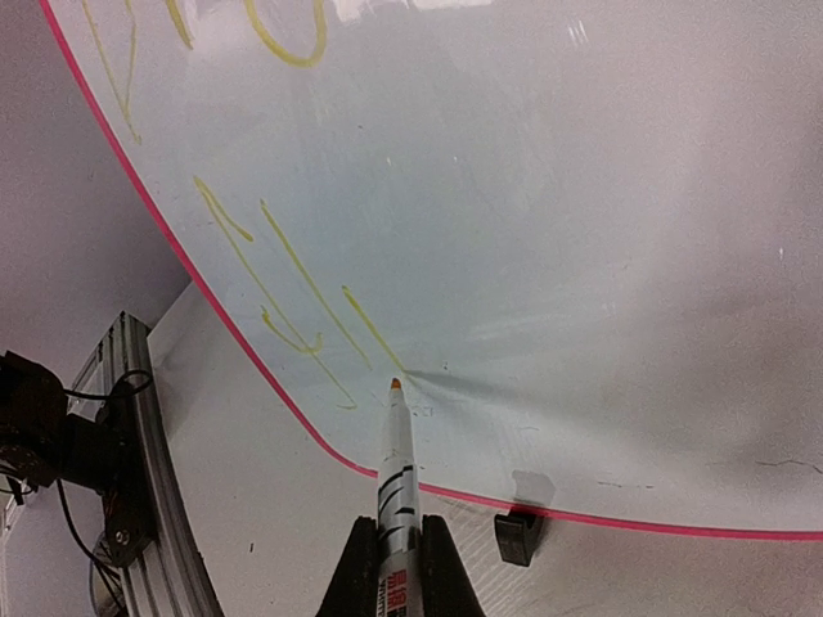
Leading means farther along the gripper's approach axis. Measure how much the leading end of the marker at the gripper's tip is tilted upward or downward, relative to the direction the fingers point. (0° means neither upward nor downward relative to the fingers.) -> 2° upward
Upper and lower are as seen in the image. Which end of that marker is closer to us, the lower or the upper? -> the lower end
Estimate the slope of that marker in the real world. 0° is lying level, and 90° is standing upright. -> 23°
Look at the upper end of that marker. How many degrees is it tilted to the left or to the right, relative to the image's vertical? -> 1° to the right
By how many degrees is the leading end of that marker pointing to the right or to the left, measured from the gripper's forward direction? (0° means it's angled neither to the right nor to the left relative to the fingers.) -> 0°
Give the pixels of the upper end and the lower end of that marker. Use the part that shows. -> (x=399, y=378) and (x=397, y=616)
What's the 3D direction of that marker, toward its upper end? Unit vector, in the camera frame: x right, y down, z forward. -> (-0.02, -0.48, 0.88)
